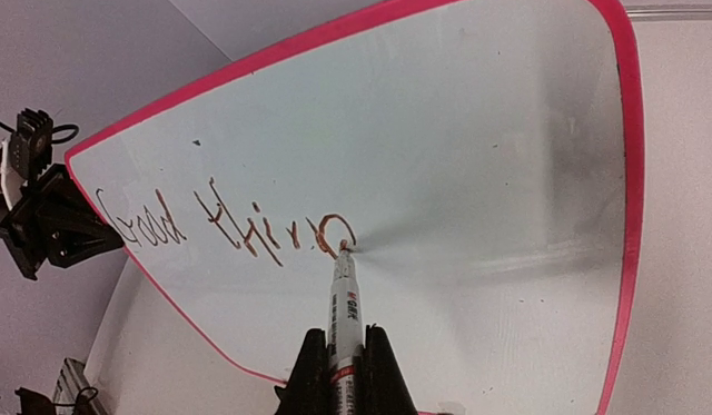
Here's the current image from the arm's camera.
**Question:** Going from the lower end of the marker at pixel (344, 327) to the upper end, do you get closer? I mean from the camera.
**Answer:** No.

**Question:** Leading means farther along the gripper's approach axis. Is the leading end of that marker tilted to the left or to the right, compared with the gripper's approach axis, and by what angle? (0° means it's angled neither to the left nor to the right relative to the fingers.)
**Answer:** Right by 1°.

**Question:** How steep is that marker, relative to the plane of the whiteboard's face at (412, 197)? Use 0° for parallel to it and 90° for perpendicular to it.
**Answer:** 56°.

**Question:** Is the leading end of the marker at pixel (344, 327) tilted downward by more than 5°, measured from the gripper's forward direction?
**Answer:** Yes.

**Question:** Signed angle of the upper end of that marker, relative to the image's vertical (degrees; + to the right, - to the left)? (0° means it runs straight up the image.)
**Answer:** 2

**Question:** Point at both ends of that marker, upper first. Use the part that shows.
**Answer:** (347, 240) and (341, 414)

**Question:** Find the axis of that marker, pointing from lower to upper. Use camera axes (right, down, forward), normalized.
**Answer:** [-0.01, -0.30, 0.95]

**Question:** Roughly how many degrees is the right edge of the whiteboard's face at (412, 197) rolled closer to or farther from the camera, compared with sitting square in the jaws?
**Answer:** Closer by 23°.

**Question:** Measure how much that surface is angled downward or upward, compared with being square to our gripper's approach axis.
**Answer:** Down by 9°.

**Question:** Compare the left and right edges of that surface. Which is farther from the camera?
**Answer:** Left.

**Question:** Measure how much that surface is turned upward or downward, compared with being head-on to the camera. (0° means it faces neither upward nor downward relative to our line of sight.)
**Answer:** Down by 41°.

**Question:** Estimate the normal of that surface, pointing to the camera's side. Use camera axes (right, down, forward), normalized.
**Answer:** [-0.37, 0.64, -0.67]

